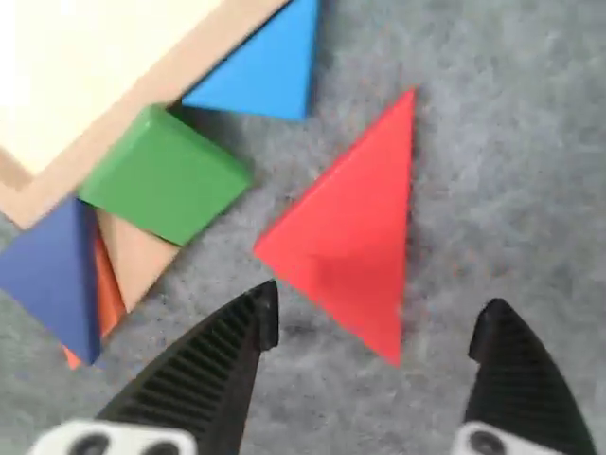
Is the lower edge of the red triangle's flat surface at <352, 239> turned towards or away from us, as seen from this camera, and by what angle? Away from us by 30 degrees.
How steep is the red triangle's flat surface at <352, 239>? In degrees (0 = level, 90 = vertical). 0 degrees.
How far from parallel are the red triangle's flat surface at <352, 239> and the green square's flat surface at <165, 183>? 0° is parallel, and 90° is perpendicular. 17 degrees.
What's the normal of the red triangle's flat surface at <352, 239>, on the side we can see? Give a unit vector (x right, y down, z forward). (-0.02, 0.47, -0.88)
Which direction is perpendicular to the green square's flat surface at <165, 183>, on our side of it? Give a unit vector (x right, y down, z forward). (0.18, 0.65, -0.74)
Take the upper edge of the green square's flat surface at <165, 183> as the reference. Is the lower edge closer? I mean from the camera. No.
